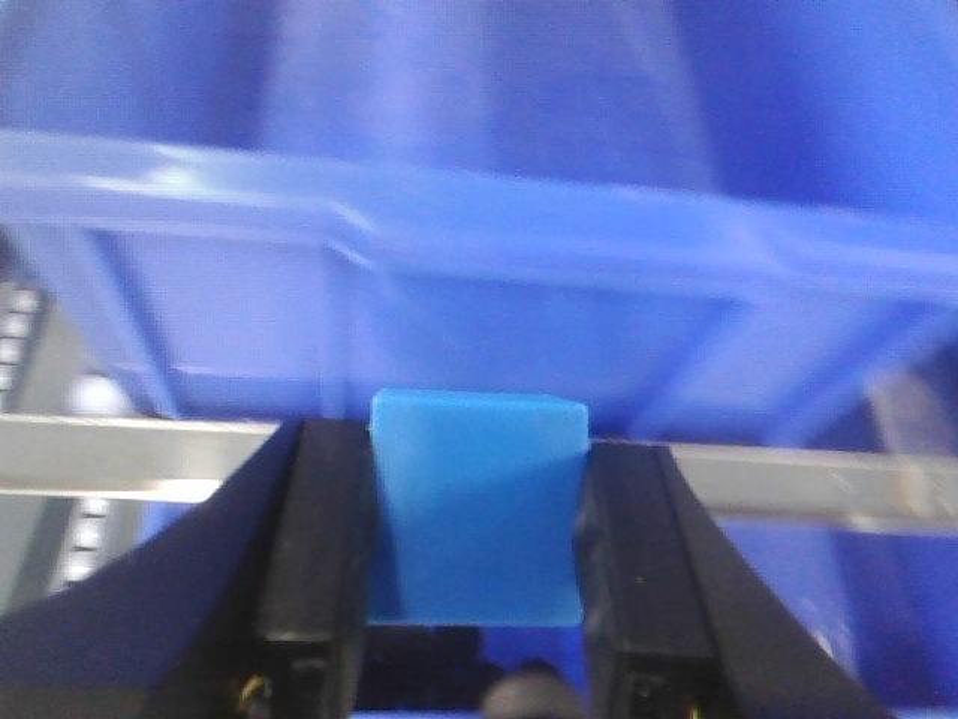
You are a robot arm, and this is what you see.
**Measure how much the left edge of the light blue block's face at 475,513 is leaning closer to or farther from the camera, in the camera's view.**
Closer to the camera by 6 deg

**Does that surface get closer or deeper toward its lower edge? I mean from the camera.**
Deeper

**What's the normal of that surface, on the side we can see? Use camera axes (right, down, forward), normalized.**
x=0.10, y=0.18, z=-0.98

